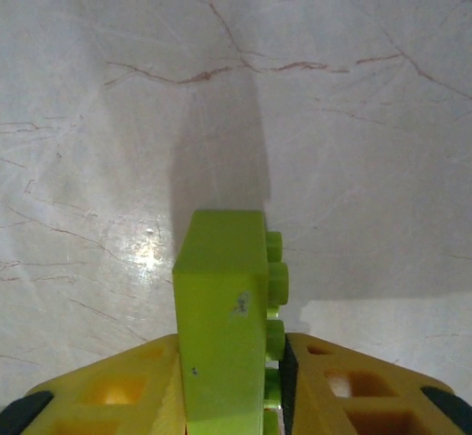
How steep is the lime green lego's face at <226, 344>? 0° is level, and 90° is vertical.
3 degrees
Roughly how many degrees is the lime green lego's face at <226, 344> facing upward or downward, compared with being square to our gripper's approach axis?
6 degrees upward
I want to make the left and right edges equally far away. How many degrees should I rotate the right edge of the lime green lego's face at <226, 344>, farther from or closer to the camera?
turn it 4 degrees farther from the camera
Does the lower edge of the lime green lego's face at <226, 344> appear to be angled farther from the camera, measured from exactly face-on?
yes
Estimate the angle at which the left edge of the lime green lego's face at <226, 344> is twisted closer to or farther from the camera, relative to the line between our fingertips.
2 degrees farther from the camera
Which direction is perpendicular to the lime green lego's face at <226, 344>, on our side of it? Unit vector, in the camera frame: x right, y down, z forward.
[-0.03, 0.35, -0.94]
